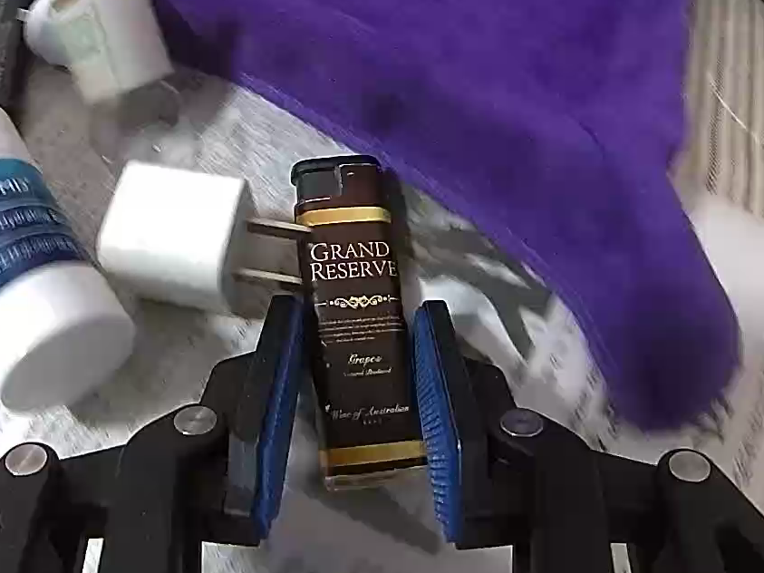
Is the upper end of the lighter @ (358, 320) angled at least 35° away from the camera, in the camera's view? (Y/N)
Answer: N
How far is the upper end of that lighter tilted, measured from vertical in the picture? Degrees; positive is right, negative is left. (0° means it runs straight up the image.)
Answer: -5
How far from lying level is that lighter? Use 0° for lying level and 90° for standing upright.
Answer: 3°
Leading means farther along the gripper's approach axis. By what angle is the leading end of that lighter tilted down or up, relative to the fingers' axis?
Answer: up by 48°
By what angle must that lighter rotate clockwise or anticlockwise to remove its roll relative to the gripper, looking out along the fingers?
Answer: turn it clockwise by 7°
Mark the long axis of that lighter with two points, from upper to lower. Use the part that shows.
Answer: (343, 155) and (374, 484)
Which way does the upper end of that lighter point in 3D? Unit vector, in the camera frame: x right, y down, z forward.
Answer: x=-0.11, y=-0.96, z=0.27
